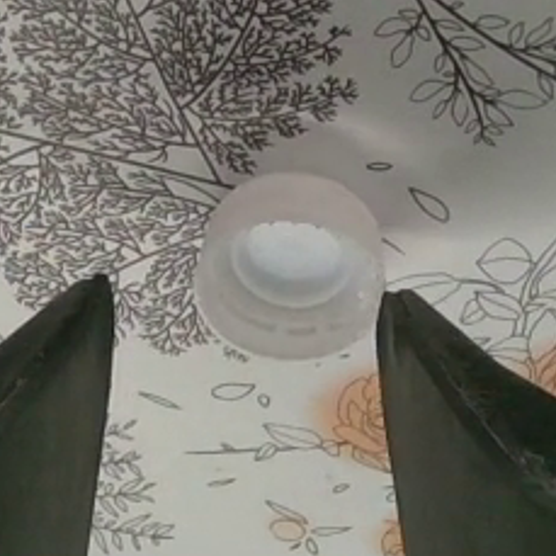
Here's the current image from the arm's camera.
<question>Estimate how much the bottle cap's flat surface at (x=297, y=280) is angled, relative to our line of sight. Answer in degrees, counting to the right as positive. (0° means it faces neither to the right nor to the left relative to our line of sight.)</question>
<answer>2</answer>
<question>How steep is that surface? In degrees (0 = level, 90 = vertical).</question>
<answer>11 degrees</answer>
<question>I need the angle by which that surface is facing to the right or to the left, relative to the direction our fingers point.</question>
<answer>0 degrees</answer>
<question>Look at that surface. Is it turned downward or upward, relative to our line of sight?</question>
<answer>Down</answer>
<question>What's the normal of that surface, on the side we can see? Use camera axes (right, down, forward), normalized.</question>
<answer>(0.02, 0.51, -0.86)</answer>
